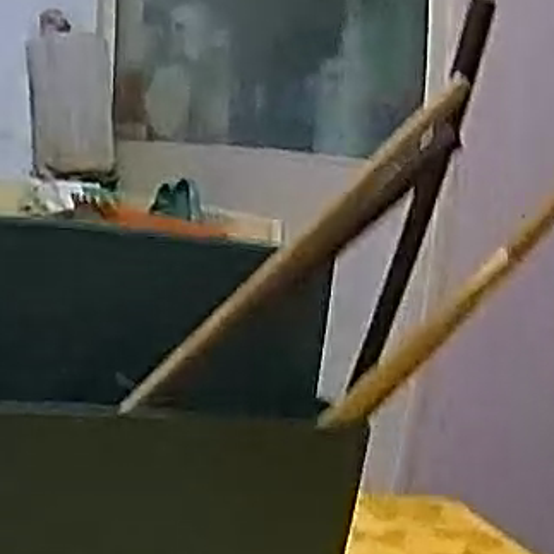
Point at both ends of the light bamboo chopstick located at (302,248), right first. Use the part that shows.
(476,88) and (126,414)
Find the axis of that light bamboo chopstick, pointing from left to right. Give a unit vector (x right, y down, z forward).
(0.73, -0.69, -0.01)
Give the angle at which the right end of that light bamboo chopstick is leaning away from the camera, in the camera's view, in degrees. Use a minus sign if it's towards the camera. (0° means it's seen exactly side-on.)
2
